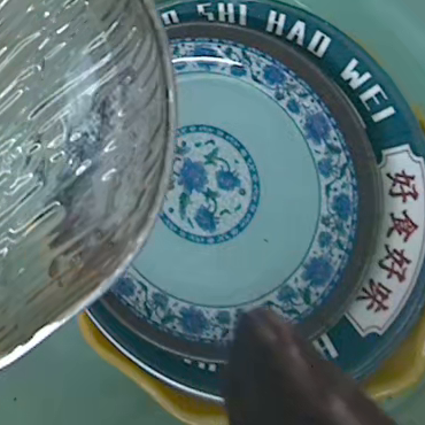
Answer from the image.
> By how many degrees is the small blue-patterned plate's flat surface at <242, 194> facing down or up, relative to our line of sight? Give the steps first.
Normal (right, down, forward): [-0.22, -0.11, -0.97]
Result: 8 deg up
